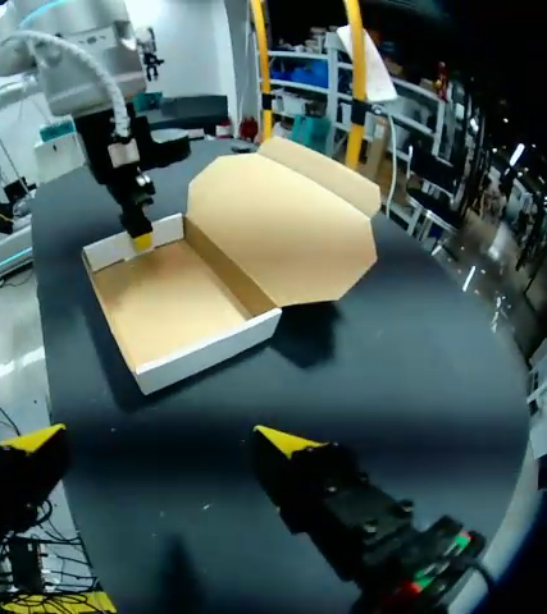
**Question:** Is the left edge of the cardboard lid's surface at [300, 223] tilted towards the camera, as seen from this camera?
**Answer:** no

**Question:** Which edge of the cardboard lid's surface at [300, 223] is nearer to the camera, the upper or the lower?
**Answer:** the lower edge

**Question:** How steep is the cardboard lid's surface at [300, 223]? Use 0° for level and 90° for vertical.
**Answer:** 32°

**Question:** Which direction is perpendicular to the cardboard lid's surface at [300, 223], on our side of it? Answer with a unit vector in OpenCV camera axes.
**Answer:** [-0.22, -0.38, -0.90]

